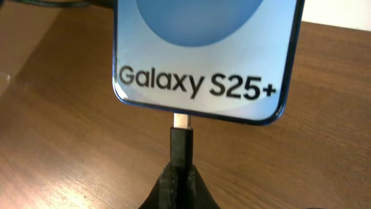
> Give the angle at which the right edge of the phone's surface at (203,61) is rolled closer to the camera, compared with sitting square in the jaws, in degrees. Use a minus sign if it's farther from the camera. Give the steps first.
Normal (right, down, forward): [-0.27, 0.15, -0.95]
Line between the fingertips: [1.00, 0.01, 0.00]
Result: 16
